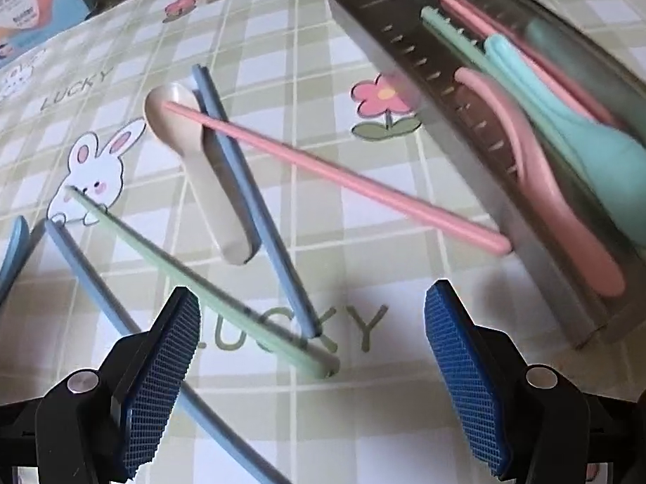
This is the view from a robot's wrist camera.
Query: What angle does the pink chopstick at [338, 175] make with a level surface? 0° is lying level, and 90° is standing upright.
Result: 4 deg.
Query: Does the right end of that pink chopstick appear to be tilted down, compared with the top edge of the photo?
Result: Yes.
